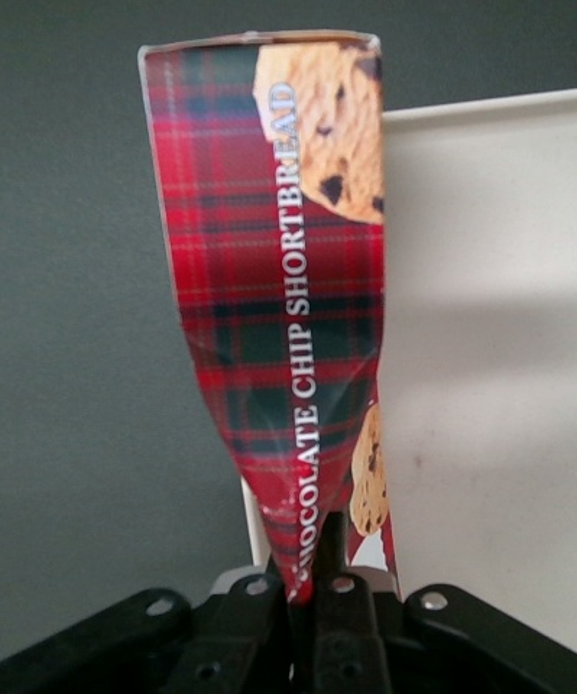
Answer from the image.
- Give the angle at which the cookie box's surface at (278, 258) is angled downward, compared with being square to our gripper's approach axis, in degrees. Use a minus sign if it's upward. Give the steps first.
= Normal (right, down, forward): [-0.07, 0.24, -0.97]
Fingers: [0.10, -0.15, 0.98]
Result: 5
